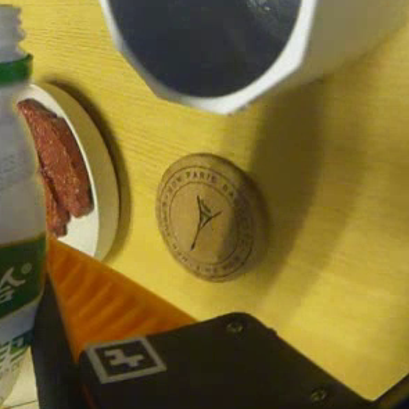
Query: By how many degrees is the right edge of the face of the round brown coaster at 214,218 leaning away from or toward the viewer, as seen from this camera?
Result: 46° toward the viewer
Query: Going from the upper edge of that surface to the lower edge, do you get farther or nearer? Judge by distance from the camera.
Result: Farther
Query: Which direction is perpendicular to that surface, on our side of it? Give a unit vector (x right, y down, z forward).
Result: (-0.69, 0.32, -0.65)
